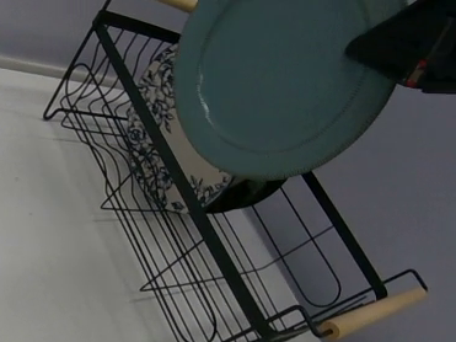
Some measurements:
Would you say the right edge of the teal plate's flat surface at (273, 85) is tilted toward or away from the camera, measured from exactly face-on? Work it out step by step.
Normal (right, down, forward): x=-0.36, y=0.00, z=-0.93
Result: Toward

